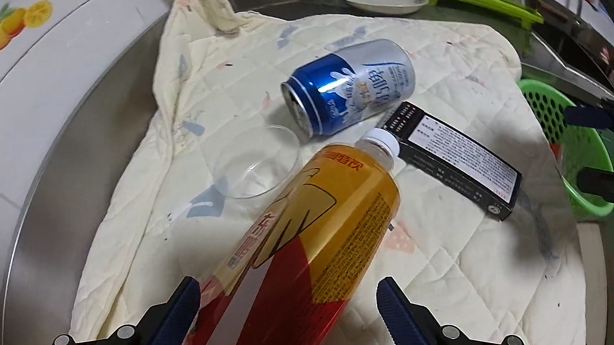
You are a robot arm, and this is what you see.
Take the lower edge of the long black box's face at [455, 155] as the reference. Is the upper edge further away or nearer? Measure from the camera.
further away

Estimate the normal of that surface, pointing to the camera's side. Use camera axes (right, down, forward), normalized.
x=-0.19, y=-0.56, z=-0.80

